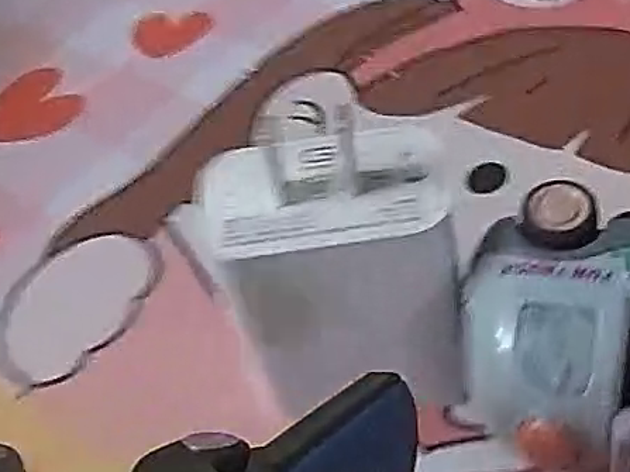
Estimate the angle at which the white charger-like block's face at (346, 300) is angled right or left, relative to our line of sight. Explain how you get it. Normal (right, down, forward): [-0.04, 0.68, -0.73]
Result: left by 1 degree
